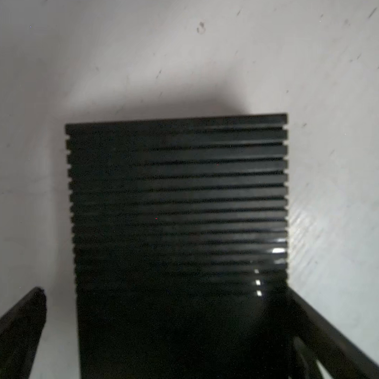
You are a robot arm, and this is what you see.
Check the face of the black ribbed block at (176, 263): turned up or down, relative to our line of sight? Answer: down
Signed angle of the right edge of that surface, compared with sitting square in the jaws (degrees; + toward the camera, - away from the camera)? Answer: 4
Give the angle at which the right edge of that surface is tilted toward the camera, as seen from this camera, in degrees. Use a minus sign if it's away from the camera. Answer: -1
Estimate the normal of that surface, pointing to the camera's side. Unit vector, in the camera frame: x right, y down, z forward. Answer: [0.07, 0.16, -0.98]
